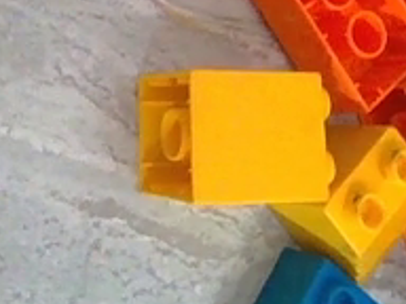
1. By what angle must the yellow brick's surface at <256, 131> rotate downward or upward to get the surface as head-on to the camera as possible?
0°
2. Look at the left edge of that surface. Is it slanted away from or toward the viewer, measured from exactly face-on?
Toward the viewer
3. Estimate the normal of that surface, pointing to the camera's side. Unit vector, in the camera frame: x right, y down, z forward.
x=0.46, y=0.03, z=-0.89
